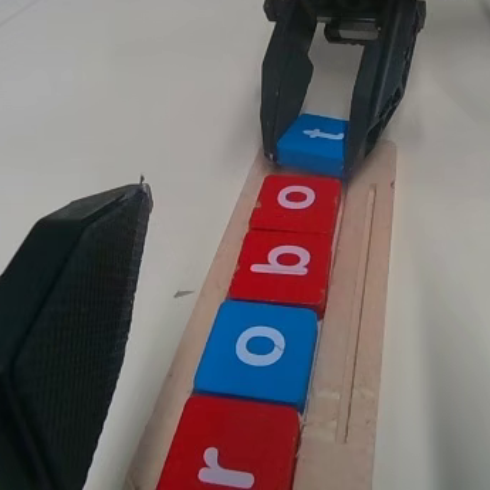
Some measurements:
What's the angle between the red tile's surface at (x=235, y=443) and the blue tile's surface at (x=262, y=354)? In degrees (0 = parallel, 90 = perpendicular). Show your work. Normal (right, down, forward): x=-0.12, y=-0.72, z=-0.69
Other normal: x=-0.10, y=-0.74, z=-0.66
Result: 2°.
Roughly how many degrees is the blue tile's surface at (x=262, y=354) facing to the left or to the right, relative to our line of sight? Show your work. Normal (right, down, forward): x=-0.10, y=-0.74, z=-0.66
Result: 6° left.
